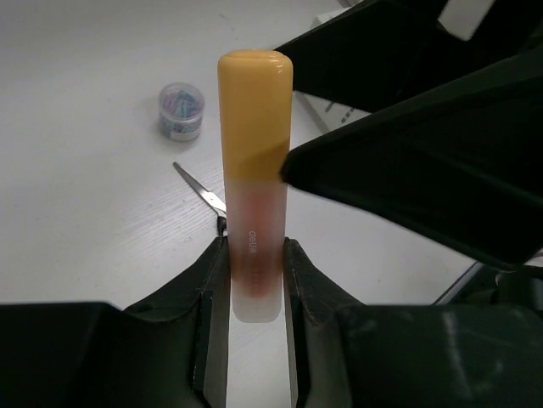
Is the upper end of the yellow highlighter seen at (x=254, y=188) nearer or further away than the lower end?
nearer
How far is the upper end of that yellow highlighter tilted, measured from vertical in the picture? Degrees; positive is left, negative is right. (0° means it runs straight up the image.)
0
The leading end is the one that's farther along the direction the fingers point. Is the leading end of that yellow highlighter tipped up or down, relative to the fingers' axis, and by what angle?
70 degrees up
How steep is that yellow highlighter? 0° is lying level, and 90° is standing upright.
50 degrees
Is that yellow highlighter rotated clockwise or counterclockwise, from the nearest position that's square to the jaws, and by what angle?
2 degrees clockwise
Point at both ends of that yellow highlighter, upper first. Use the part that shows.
(x=253, y=49) and (x=255, y=322)
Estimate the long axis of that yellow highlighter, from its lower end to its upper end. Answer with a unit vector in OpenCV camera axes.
x=0.02, y=-0.86, z=-0.50
